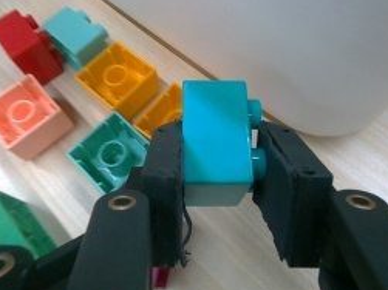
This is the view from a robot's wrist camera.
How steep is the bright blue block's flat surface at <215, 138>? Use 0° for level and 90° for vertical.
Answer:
6 deg
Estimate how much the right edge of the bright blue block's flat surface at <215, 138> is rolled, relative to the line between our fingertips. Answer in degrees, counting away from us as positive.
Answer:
1
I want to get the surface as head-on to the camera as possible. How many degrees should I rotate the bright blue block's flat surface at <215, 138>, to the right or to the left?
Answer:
turn it 5 deg left
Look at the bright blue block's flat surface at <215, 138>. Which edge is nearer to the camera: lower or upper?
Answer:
lower
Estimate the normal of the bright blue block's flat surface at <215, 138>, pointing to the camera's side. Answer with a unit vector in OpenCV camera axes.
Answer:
x=0.03, y=-0.34, z=-0.94
